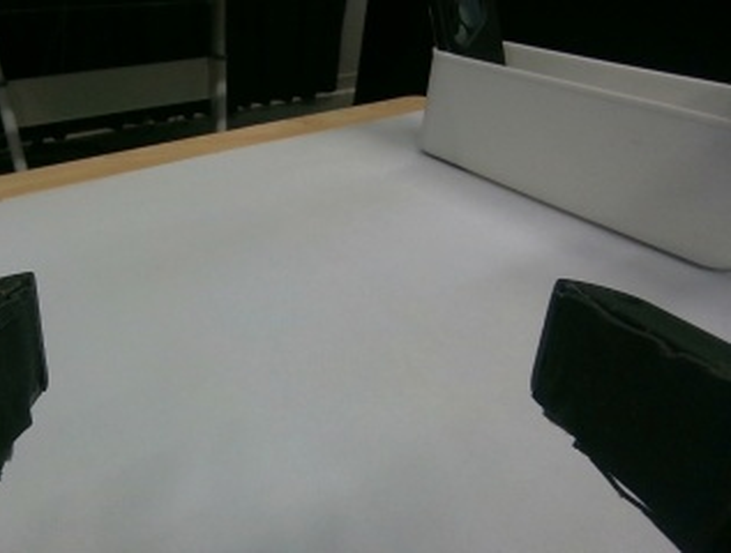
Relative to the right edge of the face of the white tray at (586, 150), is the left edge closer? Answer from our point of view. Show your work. Normal (right, down, forward): (-0.71, 0.35, -0.61)
Result: no
